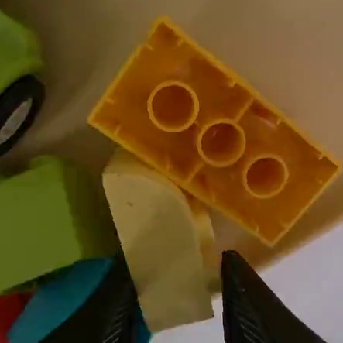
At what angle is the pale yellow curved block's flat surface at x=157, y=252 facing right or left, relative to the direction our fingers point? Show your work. Normal (right, down, forward): (0.00, 0.25, -0.97)
Fingers: (0.03, -0.47, 0.88)
Result: right by 2 degrees
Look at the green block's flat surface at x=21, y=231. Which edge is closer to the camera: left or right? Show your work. Normal (right, down, forward): (-0.11, -0.14, -0.98)
Result: right
